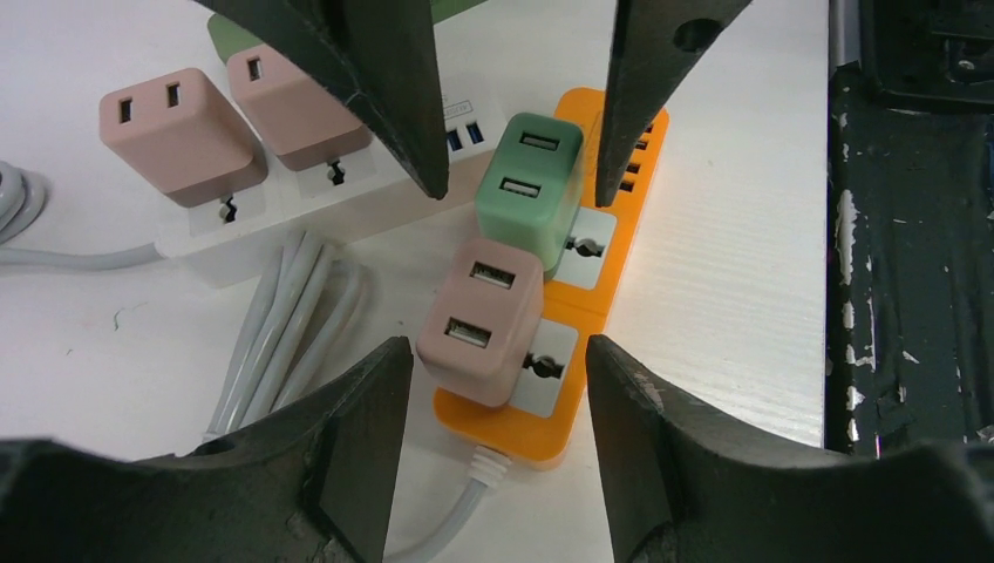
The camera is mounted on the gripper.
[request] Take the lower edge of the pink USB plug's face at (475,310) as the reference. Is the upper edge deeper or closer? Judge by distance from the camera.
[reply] Deeper.
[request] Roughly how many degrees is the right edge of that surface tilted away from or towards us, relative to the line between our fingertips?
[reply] 4 degrees towards us.
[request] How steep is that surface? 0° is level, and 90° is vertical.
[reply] 3 degrees.
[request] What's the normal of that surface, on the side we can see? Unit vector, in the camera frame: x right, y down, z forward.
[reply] x=-0.08, y=-0.38, z=-0.92
